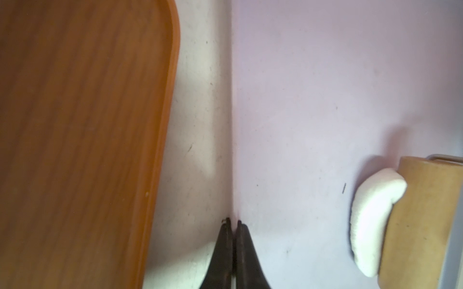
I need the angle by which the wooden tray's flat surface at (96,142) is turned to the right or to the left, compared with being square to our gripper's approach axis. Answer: 19 deg to the right
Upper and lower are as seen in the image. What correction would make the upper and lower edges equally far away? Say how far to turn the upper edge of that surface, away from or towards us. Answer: turn it 7 deg away from us
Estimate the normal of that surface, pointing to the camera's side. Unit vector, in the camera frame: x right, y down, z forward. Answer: [0.31, 0.13, -0.94]
